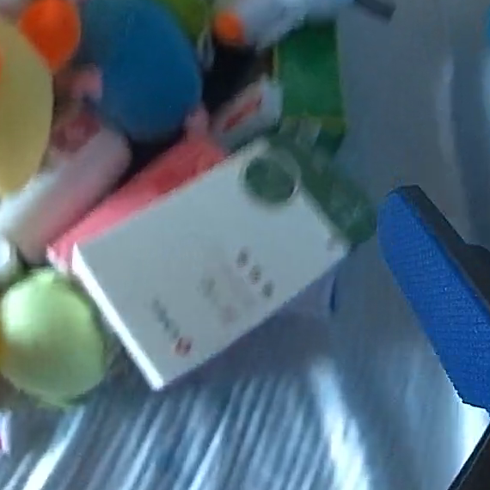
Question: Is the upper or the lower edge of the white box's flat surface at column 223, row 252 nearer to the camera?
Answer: Lower.

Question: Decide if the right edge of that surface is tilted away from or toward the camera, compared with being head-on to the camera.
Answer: Away.

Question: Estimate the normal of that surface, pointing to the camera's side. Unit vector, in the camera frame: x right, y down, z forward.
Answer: (0.26, -0.29, -0.92)

